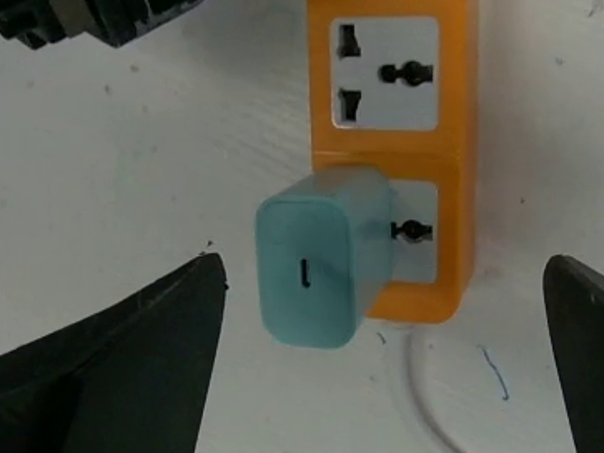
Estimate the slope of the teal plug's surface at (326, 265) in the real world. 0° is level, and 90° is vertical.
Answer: 5°.
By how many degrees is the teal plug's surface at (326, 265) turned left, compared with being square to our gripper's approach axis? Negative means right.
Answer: 12
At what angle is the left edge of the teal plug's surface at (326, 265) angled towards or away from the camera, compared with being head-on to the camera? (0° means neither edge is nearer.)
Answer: Away from the camera by 16°.
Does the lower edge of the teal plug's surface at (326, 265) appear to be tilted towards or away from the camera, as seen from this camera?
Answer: Away from the camera.
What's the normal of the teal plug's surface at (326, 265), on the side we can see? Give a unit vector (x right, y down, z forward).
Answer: x=-0.29, y=0.29, z=-0.91
